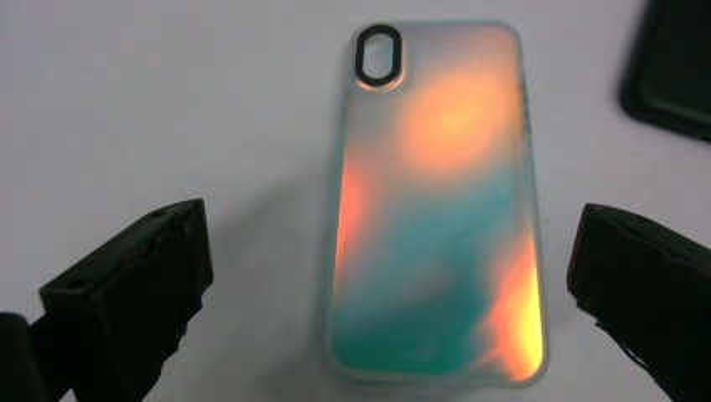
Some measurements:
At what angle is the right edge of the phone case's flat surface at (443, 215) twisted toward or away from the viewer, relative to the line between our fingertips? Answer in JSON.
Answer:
{"direction": "toward", "degrees": 4}
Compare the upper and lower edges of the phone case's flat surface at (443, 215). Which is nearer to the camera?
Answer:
the lower edge
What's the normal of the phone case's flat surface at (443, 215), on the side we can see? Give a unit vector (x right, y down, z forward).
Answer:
x=-0.07, y=-0.30, z=-0.95
